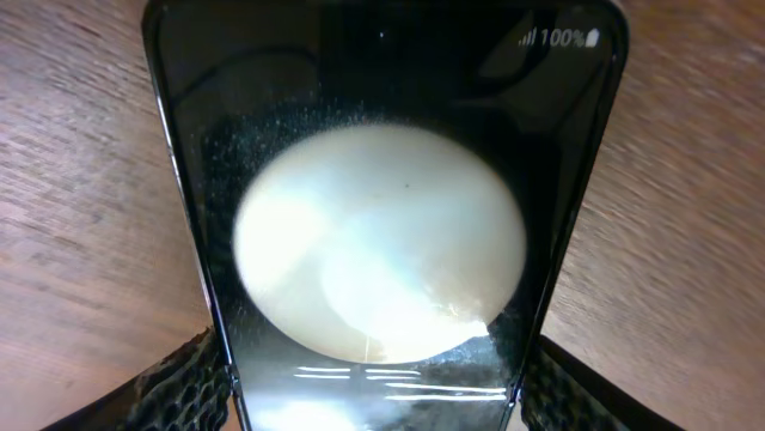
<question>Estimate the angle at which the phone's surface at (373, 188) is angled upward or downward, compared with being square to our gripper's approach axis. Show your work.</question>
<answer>Normal (right, down, forward): [-0.01, 0.44, -0.90]
Fingers: [0.01, -0.44, 0.90]
Result: 0 deg</answer>
